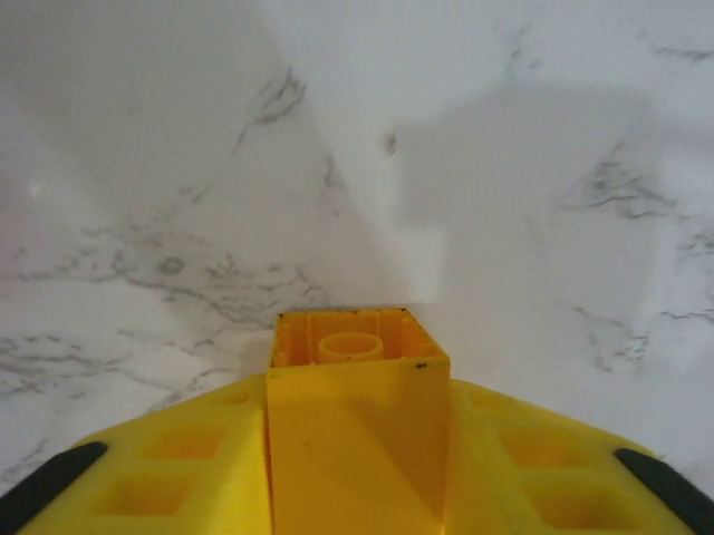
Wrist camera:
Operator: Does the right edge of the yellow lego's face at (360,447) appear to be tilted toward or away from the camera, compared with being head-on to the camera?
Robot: away
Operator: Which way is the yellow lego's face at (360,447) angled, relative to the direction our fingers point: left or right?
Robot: right
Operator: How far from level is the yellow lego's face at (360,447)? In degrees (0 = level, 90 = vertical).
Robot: 3 degrees
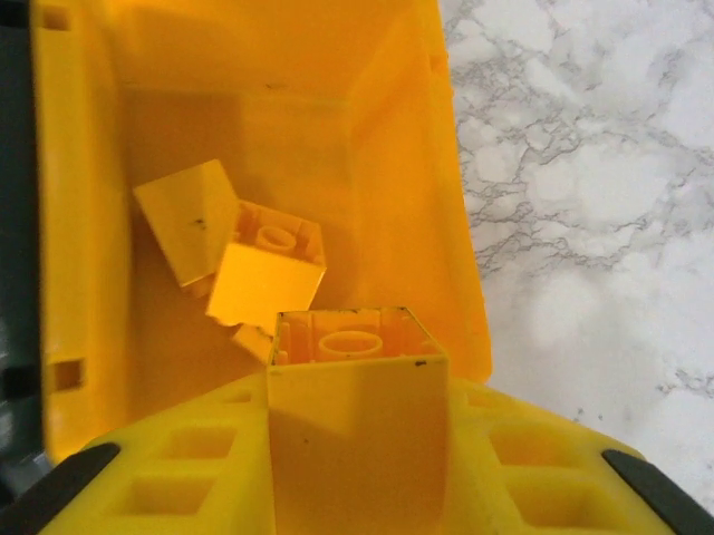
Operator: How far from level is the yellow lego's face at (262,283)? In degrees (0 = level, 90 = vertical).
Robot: 35 degrees
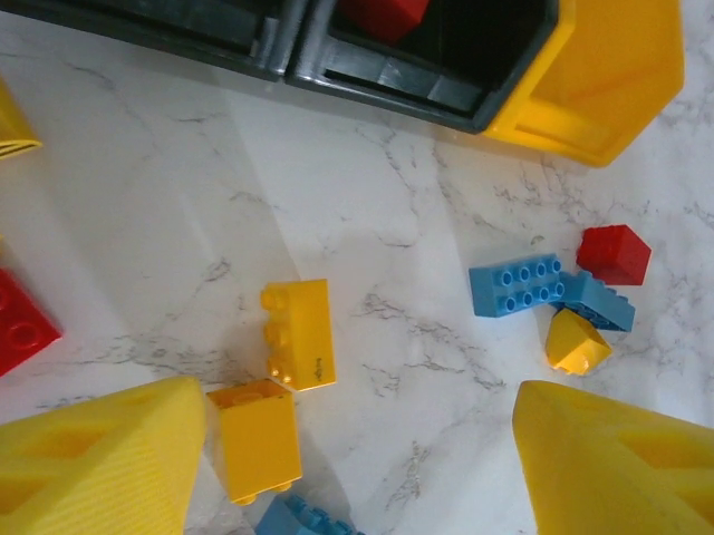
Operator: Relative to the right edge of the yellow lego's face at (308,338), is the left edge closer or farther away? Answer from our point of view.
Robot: closer
